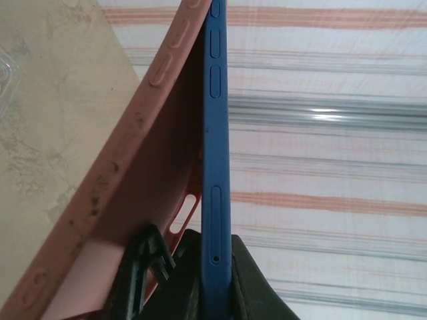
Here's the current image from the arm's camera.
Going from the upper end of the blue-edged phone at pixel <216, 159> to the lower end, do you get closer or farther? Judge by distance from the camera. Closer
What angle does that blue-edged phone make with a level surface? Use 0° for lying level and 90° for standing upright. 5°
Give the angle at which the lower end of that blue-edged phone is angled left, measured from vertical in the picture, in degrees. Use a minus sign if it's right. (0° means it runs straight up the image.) 0
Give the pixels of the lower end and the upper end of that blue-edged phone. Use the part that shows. <217, 319> and <215, 0>
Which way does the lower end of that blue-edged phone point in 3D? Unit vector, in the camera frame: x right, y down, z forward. (0.00, 0.97, -0.26)
